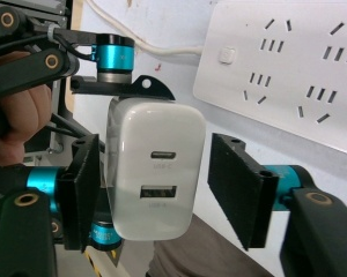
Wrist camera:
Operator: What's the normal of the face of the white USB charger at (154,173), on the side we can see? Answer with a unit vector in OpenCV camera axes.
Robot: [0.26, 0.24, -0.93]
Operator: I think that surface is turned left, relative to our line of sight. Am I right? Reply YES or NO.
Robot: NO
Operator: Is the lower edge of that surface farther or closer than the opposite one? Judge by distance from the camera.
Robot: farther
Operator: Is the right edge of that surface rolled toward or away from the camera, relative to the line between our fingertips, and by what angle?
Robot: away by 5°
